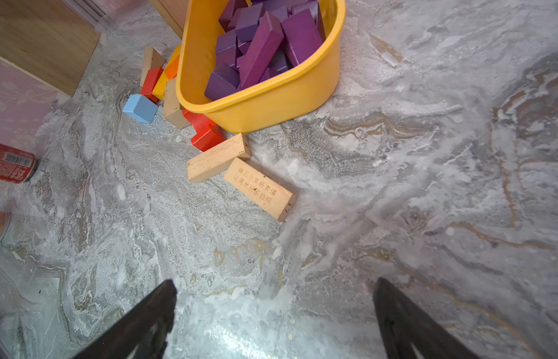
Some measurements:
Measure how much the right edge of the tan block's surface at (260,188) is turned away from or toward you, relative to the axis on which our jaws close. Toward by 23°.
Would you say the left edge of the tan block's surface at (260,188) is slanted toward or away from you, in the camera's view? Away.
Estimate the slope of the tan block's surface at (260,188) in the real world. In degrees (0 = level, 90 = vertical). 1°.
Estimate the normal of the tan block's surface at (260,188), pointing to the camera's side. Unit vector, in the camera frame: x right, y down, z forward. (-0.36, -0.32, -0.88)
